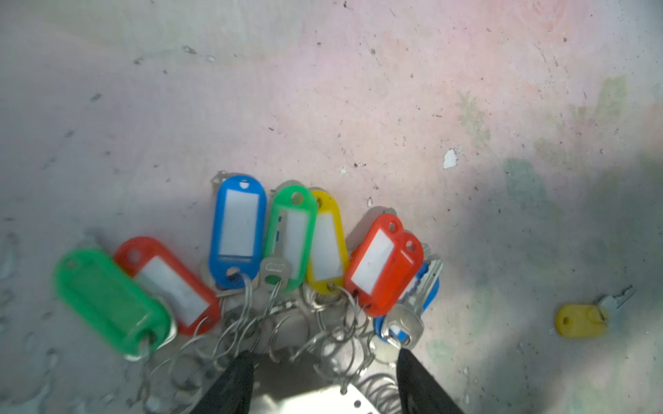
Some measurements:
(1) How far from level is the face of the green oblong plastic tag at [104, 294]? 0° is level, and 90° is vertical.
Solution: 4°.
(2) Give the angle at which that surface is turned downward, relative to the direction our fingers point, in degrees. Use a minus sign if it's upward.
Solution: -28
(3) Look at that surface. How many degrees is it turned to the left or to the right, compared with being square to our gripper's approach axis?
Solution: Right by 12°.
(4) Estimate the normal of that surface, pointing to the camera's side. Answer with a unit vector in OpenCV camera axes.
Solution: (0.23, -0.10, -0.97)
